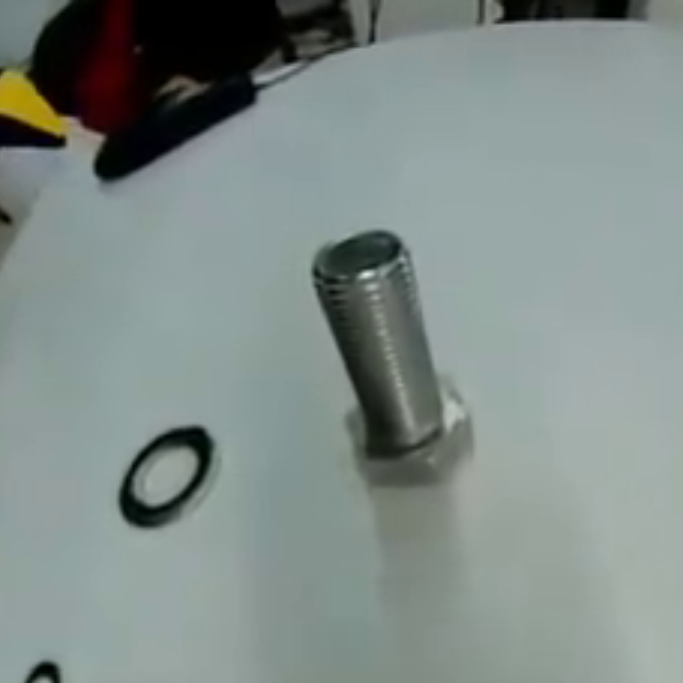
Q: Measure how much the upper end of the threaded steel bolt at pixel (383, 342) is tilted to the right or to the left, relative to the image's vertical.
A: To the left by 16°.
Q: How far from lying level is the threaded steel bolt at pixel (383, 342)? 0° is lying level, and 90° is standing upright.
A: 87°.
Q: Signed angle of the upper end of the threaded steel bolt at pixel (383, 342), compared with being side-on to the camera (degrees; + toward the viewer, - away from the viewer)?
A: 41
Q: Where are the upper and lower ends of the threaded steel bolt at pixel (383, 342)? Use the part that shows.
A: (352, 235) and (416, 450)
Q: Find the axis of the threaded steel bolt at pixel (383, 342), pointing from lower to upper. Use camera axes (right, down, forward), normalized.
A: (-0.28, -0.74, -0.61)
